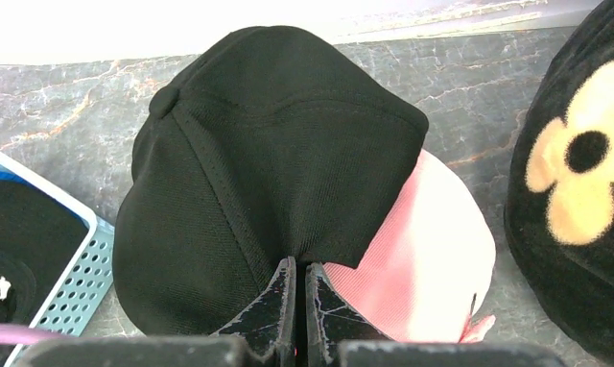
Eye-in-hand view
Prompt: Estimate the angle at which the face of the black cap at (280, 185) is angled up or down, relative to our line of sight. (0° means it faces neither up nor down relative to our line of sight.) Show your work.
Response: Normal (right, down, forward): x=-0.09, y=-0.40, z=-0.91
Result: 23° up.

